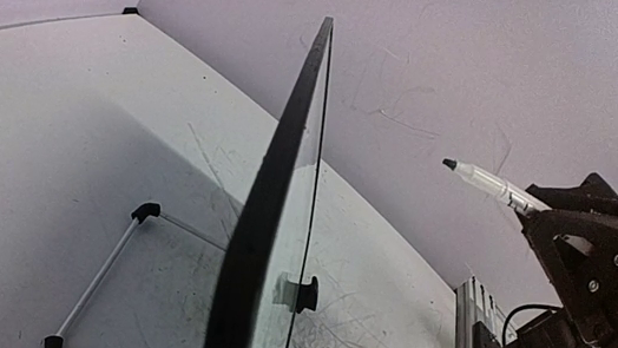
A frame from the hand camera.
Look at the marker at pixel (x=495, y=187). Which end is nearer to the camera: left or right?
Left.
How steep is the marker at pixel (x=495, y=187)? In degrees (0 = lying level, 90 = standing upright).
15 deg.
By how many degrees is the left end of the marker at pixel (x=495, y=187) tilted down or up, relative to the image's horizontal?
28 deg up.
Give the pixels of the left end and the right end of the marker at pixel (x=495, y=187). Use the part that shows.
(x=443, y=160) and (x=547, y=216)
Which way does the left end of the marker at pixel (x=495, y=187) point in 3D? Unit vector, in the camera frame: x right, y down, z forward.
x=-0.93, y=-0.32, z=-0.21
